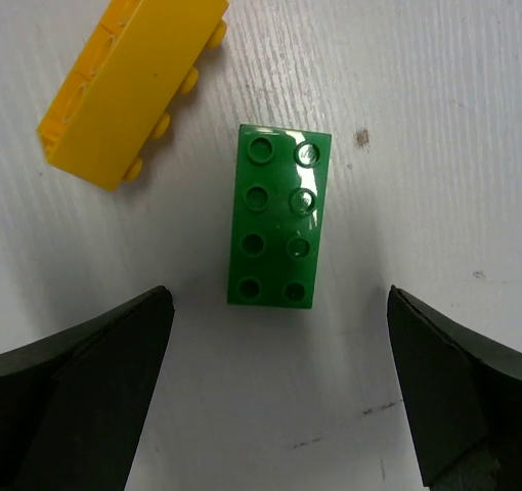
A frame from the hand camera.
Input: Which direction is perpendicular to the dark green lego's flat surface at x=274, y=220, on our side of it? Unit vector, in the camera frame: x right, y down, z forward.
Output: (0.00, 0.19, -0.98)
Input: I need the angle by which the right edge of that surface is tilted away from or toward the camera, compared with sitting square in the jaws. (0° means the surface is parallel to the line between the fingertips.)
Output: 5° away
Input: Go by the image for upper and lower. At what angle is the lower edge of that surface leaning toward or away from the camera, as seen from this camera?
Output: 7° away
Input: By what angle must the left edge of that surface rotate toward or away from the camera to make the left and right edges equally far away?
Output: Turn it 2° away from the camera
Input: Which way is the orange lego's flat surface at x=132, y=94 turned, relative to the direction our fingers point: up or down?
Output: Up
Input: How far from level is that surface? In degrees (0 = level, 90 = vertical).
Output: 30°
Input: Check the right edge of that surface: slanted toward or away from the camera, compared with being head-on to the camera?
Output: Away
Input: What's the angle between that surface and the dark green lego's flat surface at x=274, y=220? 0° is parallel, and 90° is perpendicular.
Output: 31°
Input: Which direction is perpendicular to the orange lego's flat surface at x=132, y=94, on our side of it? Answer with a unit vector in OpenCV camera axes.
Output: (0.44, 0.44, -0.79)
